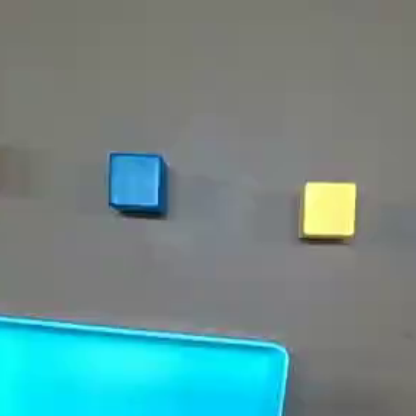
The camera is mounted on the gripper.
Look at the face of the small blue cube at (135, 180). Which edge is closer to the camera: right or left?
right

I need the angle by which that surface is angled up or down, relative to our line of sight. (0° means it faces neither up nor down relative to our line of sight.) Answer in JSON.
{"direction": "up", "degrees": 11}

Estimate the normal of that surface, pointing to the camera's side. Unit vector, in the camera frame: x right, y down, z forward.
x=-0.07, y=-0.14, z=-0.99

